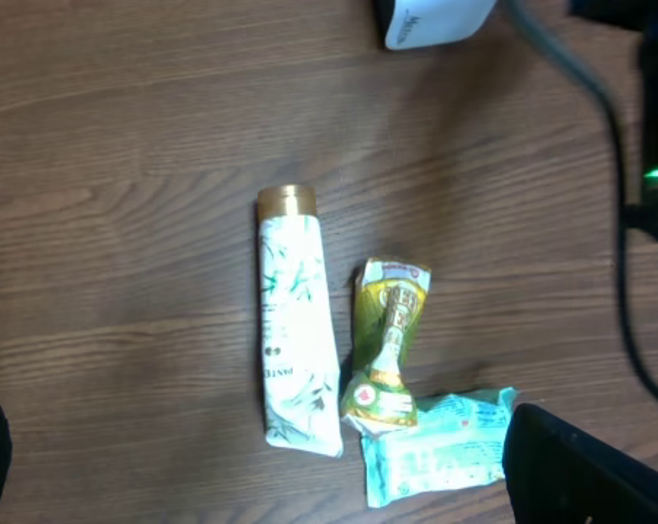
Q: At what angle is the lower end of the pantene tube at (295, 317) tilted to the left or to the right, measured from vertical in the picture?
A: Right by 4 degrees
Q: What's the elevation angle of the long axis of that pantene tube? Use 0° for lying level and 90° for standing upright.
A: 0 degrees
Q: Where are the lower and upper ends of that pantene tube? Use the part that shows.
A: (304, 457) and (286, 185)
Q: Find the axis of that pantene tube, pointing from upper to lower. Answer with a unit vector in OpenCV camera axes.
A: (0.08, 0.99, -0.12)
